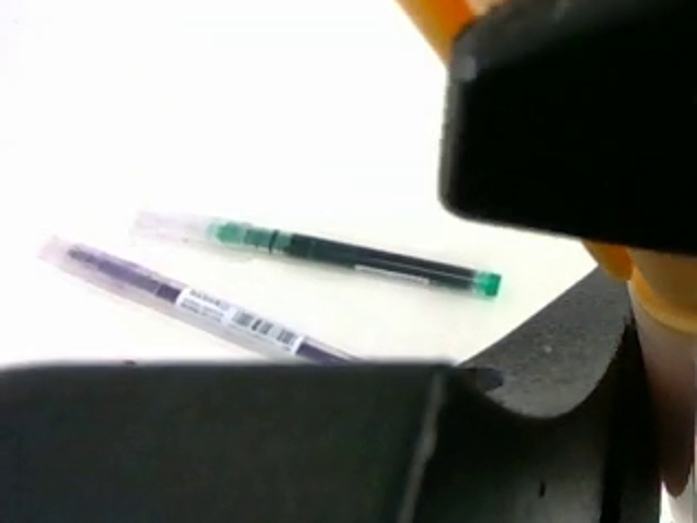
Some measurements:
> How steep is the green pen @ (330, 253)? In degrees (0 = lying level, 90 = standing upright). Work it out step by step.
Ends: right (500, 285); left (136, 217)
Axis, left to right (right, down, forward): x=0.96, y=0.22, z=-0.17
Up: x=-0.02, y=-0.48, z=-0.88
Result: 2°
